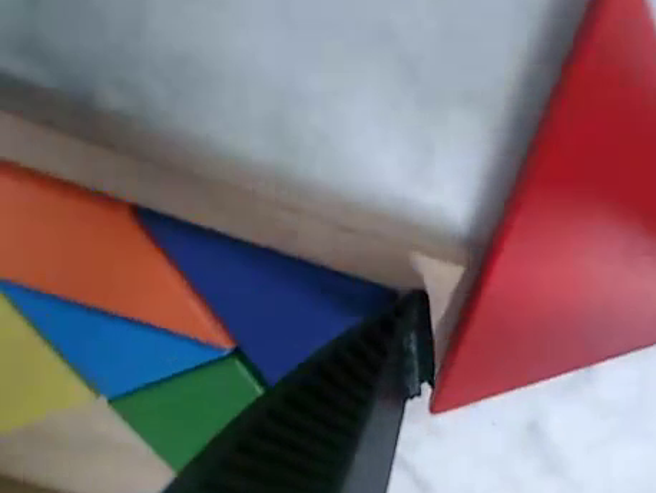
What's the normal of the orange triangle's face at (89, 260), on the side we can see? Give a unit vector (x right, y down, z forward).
[-0.24, 0.50, -0.83]
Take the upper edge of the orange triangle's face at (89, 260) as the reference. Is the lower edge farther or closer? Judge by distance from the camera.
farther
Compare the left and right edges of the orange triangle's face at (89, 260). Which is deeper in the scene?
left
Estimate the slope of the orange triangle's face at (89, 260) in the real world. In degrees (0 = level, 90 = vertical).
3 degrees
